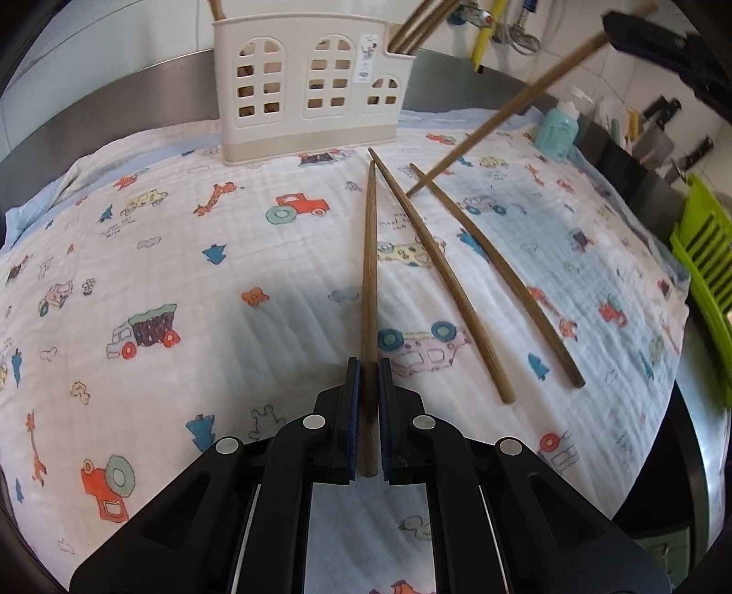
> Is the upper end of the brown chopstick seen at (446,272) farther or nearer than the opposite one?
farther
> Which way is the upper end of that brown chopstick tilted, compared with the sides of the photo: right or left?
left
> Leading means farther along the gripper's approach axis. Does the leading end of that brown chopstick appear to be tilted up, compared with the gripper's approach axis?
yes
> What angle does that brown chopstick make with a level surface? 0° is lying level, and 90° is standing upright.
0 degrees
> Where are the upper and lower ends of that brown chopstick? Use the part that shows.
(368,149) and (511,403)
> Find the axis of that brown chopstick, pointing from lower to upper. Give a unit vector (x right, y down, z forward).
[-0.29, -0.81, 0.52]
